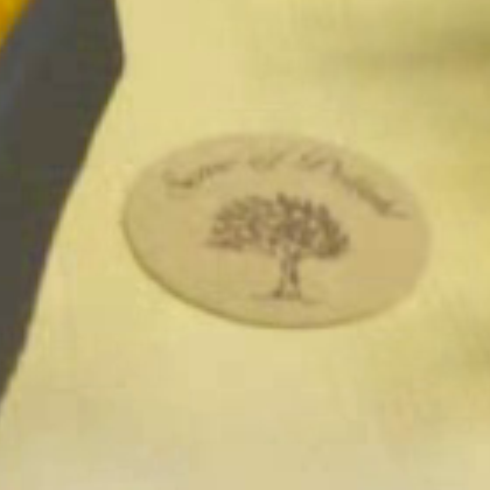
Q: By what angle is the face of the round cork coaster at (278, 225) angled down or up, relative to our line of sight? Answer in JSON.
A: {"direction": "up", "degrees": 35}
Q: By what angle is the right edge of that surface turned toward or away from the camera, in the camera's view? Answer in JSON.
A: {"direction": "away", "degrees": 13}
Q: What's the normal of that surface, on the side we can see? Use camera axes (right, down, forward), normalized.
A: x=0.16, y=-0.54, z=-0.82
